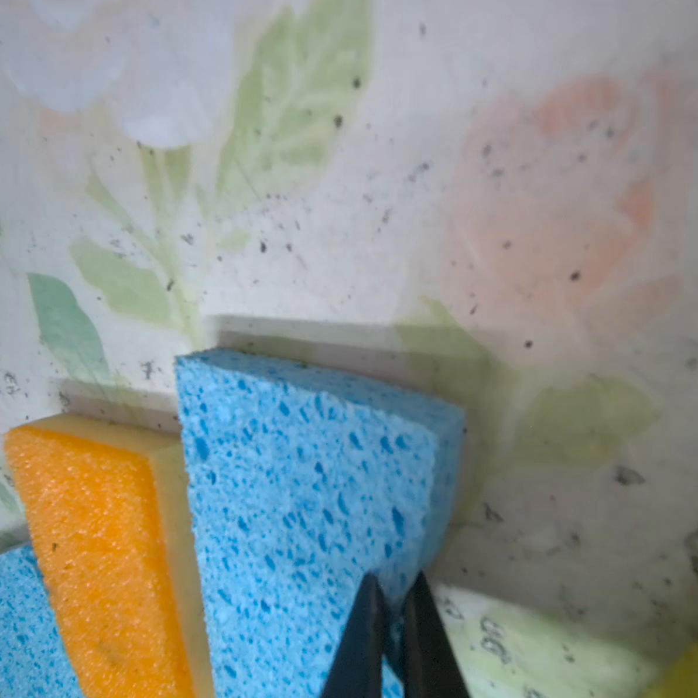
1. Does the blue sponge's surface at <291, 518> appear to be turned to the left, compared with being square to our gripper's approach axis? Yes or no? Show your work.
Normal (right, down, forward): x=-0.53, y=0.19, z=-0.82
Fingers: x=0.09, y=-0.41, z=0.91
Result: yes
